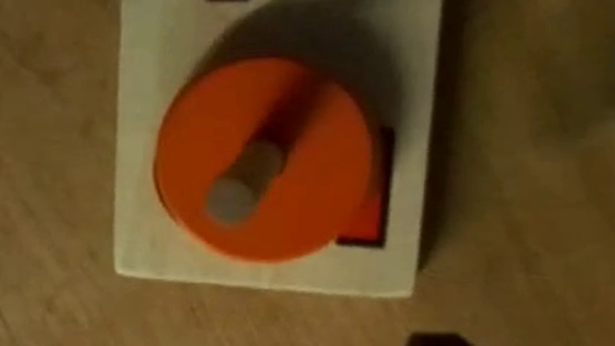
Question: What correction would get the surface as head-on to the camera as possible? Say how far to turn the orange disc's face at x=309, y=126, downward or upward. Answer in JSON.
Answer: {"turn": "up", "degrees": 3}

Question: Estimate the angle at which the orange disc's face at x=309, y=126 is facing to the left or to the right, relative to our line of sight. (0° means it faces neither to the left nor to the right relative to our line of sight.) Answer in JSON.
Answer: {"direction": "left", "degrees": 4}

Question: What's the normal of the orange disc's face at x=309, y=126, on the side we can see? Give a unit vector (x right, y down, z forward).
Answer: (-0.08, 0.10, -0.99)

